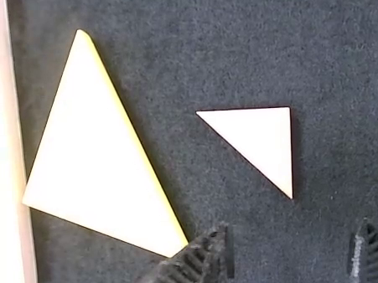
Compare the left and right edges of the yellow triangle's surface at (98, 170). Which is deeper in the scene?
The left edge.
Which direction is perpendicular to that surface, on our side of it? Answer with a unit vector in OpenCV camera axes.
[-0.22, -0.02, -0.98]
